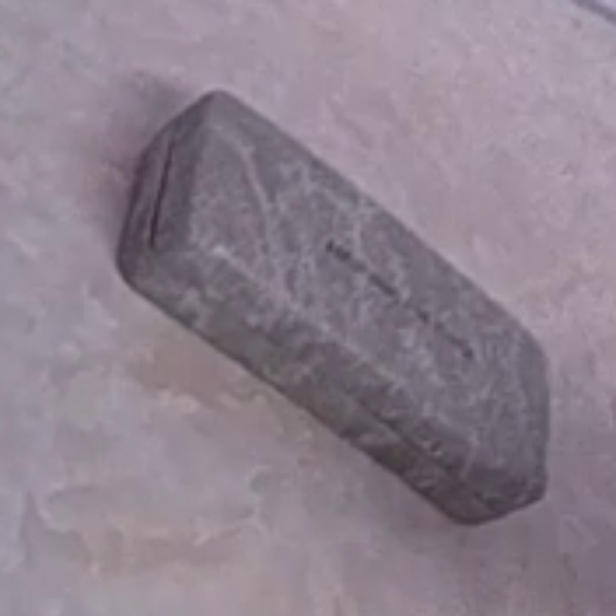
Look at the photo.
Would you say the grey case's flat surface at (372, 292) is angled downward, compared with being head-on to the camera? nope
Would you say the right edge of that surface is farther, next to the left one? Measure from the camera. yep
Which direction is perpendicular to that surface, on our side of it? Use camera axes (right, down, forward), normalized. [0.69, -0.41, -0.60]
